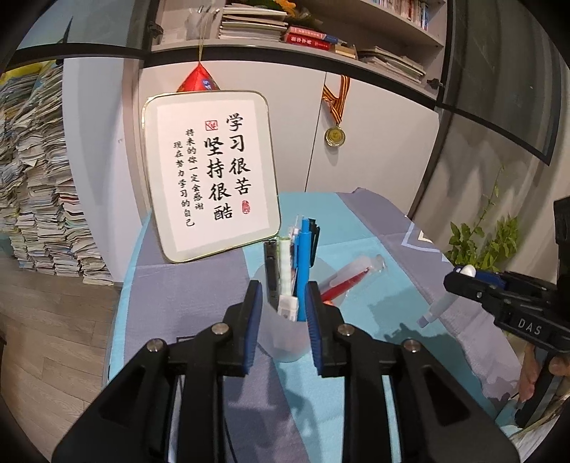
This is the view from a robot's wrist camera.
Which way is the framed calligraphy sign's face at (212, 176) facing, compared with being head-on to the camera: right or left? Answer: Right.
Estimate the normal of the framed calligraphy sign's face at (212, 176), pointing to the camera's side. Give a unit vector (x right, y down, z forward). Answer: (0.52, 0.17, -0.83)
